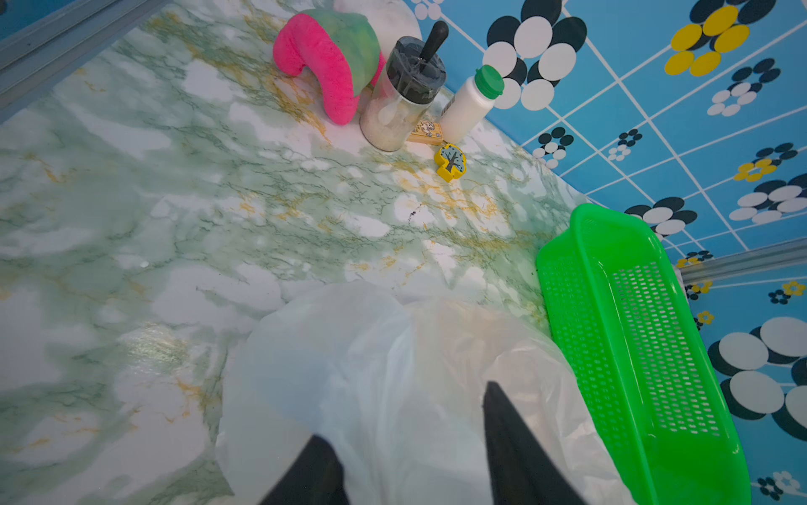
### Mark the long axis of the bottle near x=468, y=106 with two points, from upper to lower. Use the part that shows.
x=496, y=70 and x=444, y=139

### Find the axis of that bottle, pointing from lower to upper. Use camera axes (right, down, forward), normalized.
[0.44, -0.40, -0.81]

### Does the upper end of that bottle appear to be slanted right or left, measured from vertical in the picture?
Right.

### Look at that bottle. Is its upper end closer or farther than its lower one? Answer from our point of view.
Closer.

